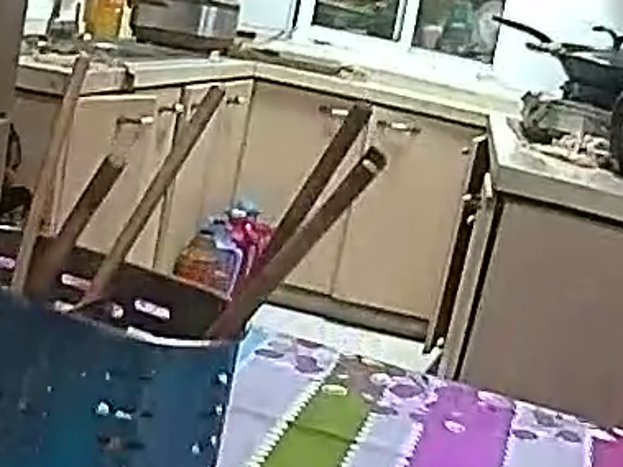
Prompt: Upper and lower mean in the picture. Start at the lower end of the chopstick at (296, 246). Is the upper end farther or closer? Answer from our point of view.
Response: Closer

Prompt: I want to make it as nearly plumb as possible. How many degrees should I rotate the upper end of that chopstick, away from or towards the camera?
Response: Turn it away from the camera by 3 degrees

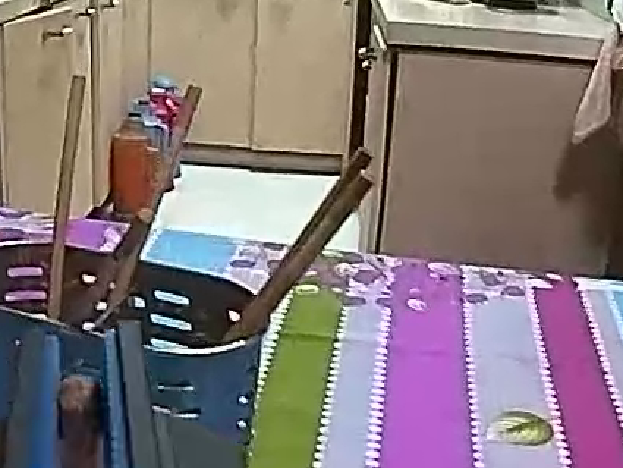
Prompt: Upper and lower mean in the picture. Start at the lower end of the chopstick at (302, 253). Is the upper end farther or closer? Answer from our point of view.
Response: Closer

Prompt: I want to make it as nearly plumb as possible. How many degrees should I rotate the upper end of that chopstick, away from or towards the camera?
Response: Turn it towards the camera by 1 degree

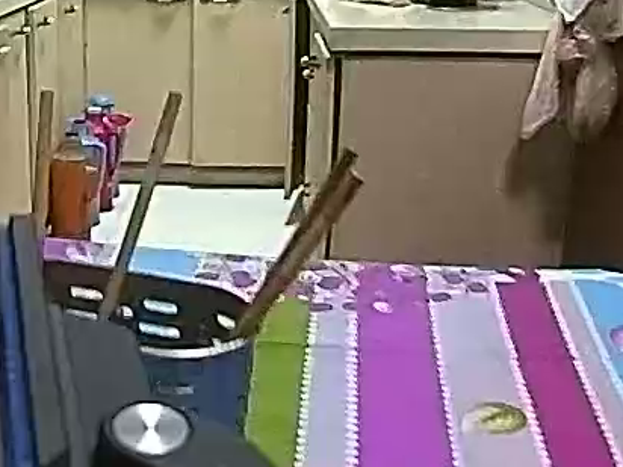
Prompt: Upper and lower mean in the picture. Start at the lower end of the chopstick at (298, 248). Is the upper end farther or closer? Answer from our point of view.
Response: Closer

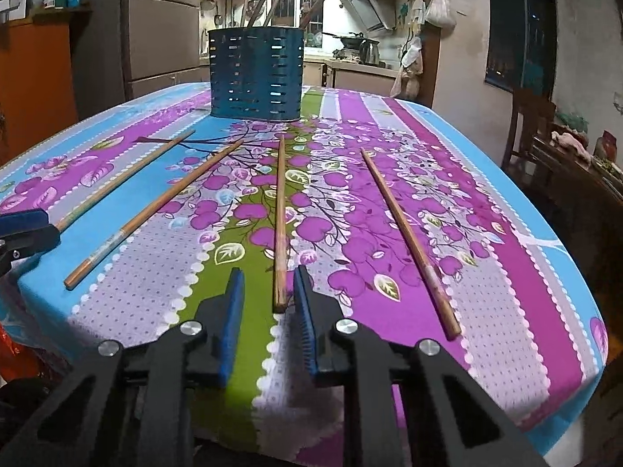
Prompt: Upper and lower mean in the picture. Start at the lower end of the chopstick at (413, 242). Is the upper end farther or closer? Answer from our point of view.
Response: Farther

